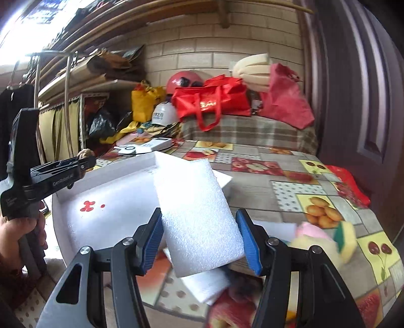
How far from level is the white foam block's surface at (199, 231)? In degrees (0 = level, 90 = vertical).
38°
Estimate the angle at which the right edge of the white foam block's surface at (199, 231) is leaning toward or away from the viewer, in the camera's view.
toward by 4°
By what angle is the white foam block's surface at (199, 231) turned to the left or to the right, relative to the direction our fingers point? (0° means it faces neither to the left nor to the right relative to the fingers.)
left by 6°
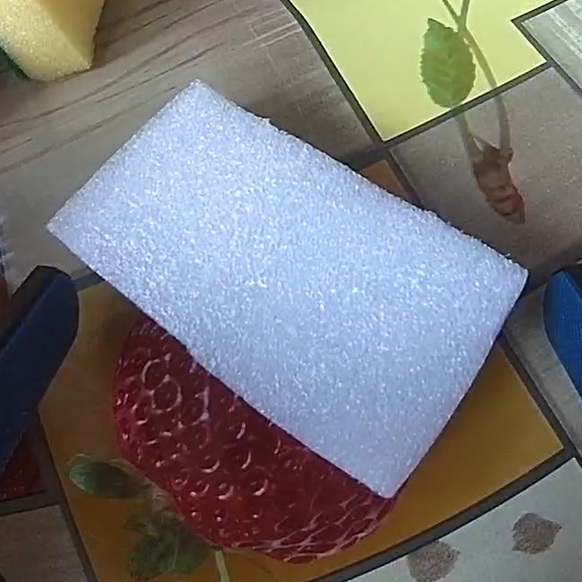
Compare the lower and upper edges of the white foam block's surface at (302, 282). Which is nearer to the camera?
lower
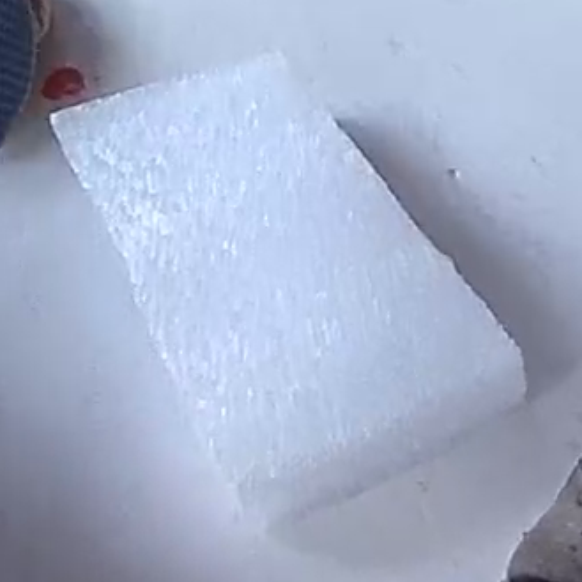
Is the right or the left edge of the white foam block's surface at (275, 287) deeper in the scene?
left
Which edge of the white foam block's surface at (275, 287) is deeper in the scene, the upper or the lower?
upper
